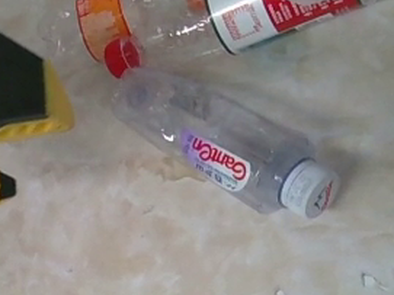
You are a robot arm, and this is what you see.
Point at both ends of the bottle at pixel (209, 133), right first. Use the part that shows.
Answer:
(328, 206) and (96, 64)
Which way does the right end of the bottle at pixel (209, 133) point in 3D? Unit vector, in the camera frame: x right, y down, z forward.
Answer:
x=0.62, y=0.42, z=-0.66
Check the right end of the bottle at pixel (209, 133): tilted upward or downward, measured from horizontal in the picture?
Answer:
down
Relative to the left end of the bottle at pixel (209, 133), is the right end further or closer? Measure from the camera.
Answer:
closer
